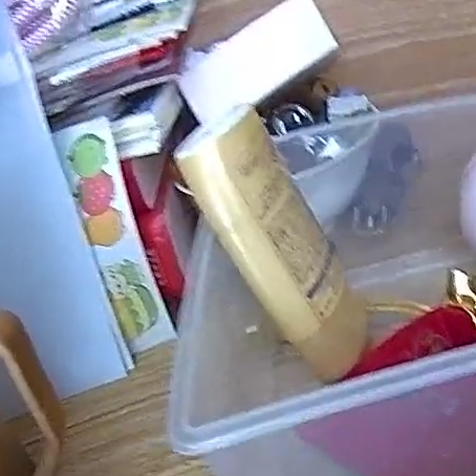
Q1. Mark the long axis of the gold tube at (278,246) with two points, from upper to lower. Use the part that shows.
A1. (210,120) and (354,368)

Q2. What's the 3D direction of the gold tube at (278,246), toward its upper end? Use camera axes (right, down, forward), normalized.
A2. (-0.53, -0.80, -0.28)

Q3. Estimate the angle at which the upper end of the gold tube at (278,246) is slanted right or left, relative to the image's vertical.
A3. 30 degrees left

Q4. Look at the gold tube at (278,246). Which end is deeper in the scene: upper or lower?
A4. lower

